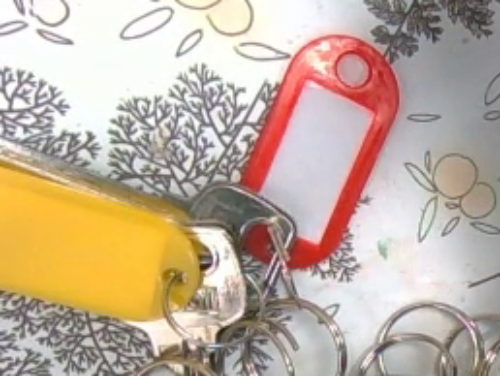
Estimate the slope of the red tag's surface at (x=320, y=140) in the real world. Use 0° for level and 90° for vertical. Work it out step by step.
Normal (right, down, forward): x=0.05, y=0.05, z=-1.00
Up: x=0.02, y=0.05, z=-1.00
Result: 1 degree
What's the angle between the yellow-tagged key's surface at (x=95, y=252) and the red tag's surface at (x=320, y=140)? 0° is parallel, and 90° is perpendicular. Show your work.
Normal (right, down, forward): x=-0.06, y=0.02, z=-1.00
Other normal: x=0.05, y=0.05, z=-1.00
Result: 6 degrees
